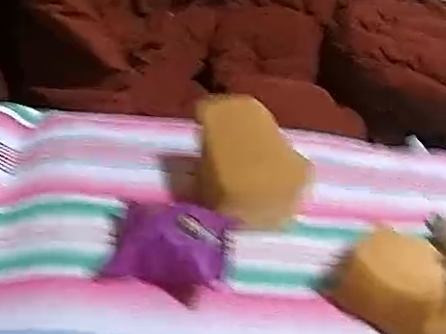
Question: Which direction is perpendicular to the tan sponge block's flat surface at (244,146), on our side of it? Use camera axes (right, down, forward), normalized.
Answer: [0.07, -0.73, -0.68]

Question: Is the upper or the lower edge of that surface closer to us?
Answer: The lower edge.

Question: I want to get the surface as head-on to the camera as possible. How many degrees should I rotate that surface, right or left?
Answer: Turn it 7° left.

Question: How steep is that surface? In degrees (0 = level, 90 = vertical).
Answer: 16°.

